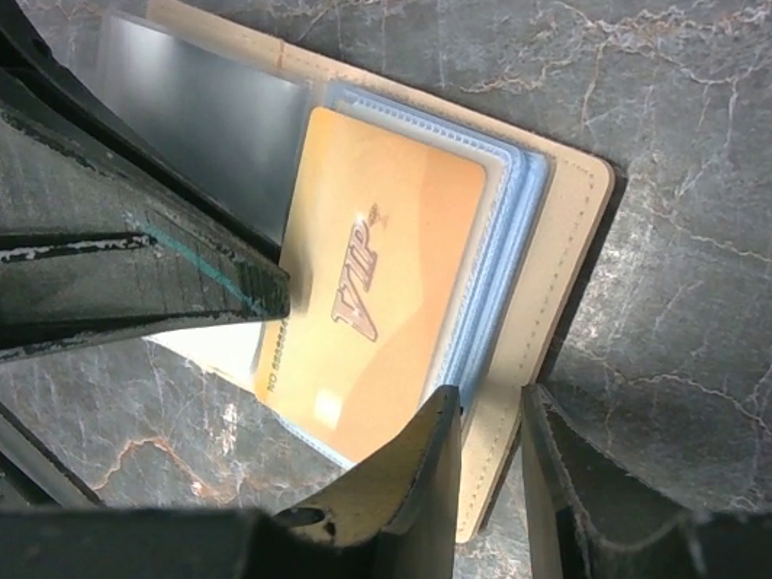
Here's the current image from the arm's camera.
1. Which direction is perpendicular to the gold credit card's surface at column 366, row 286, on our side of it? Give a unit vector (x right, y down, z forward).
[-0.60, 0.11, -0.79]
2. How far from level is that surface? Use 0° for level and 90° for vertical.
3 deg
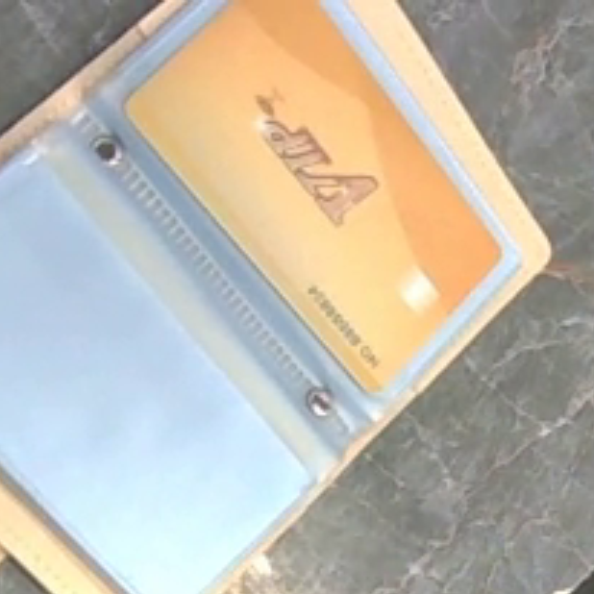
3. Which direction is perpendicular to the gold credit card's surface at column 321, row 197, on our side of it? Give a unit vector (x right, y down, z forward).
[0.37, -0.10, -0.92]
